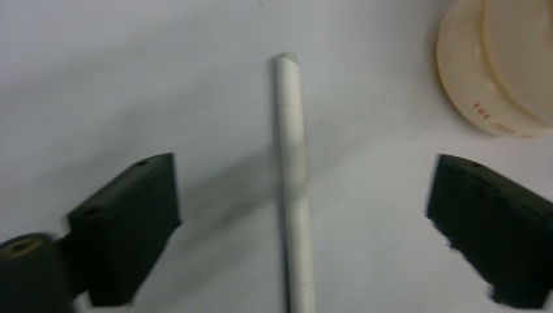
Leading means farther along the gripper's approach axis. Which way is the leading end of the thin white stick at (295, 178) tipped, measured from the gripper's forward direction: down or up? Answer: up
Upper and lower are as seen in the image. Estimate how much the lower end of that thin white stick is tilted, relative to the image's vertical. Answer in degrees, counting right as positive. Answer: 4
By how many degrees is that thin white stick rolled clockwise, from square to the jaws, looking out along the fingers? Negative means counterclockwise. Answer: -4
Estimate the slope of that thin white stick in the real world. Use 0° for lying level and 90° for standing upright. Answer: 2°
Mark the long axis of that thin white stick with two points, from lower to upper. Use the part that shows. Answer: (304, 312) and (286, 53)
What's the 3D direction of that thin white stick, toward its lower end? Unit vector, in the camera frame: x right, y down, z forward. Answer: (0.07, 1.00, -0.01)
